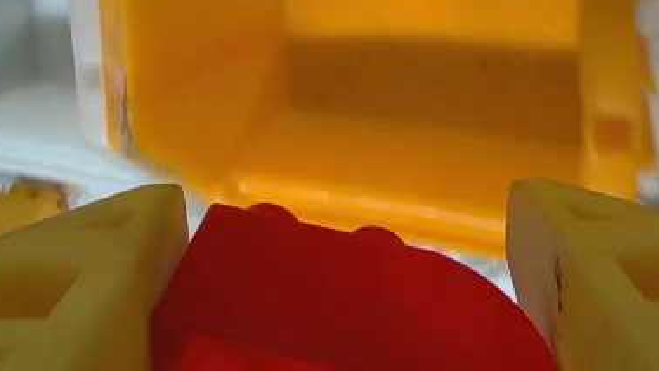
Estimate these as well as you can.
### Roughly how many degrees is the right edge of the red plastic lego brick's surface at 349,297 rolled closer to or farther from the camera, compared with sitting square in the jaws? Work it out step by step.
Normal (right, down, forward): [0.21, -0.73, -0.65]
Line between the fingertips: [1.00, -0.01, -0.02]
Result: 14° farther.

